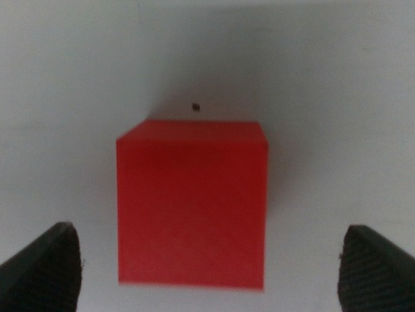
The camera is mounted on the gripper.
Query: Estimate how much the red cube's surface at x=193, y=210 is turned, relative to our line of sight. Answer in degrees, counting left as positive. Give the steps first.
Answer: Normal (right, down, forward): (-0.09, 0.14, -0.99)
Result: 7
